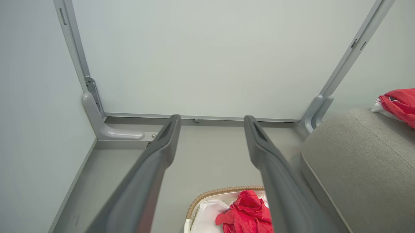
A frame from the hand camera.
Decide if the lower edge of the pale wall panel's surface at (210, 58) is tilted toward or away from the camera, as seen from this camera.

Away.

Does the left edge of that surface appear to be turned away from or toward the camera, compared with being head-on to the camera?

Toward.

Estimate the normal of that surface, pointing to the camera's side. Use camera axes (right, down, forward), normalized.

(0.14, 0.64, -0.75)

